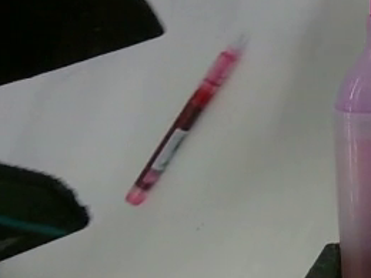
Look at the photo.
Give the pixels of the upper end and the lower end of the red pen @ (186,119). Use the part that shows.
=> (241,38) and (130,204)
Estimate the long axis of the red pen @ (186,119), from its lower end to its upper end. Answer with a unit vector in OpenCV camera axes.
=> (0.51, -0.79, -0.36)
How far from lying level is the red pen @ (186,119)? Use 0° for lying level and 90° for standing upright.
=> 1 degree
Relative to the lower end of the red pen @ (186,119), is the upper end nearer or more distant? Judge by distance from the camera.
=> nearer
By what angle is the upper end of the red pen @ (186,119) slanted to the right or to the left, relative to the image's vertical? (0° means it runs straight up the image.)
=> right by 34 degrees
